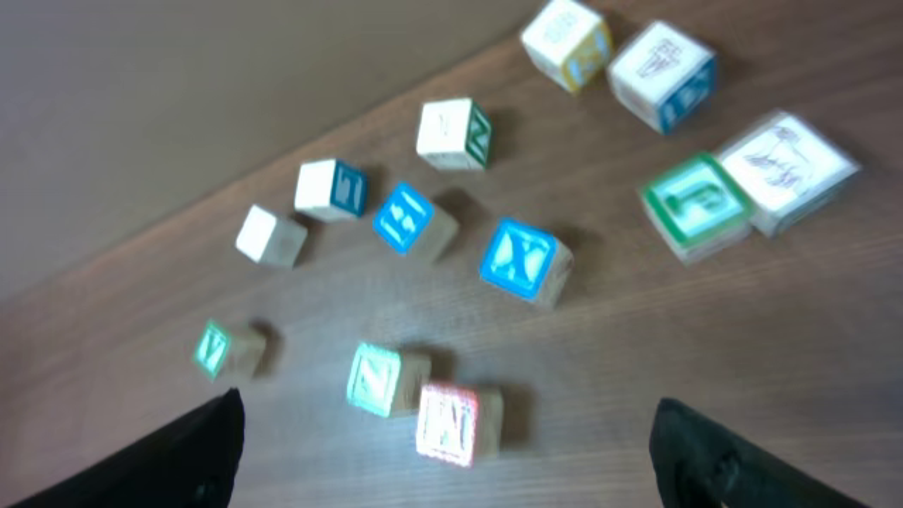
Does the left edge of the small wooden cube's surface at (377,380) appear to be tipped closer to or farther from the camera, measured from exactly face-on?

Farther.

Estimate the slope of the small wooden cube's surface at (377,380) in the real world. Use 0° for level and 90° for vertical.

2 degrees.

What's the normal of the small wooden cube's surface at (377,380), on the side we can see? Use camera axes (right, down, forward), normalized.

x=-0.45, y=-0.26, z=-0.85

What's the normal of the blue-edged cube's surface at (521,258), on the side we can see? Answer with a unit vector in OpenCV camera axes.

x=-0.45, y=-0.23, z=-0.86

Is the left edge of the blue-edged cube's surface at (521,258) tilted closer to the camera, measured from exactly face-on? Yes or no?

No.

